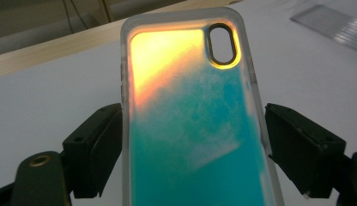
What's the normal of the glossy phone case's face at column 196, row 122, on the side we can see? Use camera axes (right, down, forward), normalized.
x=0.00, y=-0.23, z=-0.97
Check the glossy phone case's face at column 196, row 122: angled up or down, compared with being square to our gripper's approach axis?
Up.
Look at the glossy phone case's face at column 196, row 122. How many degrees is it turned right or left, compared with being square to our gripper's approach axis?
1° left.
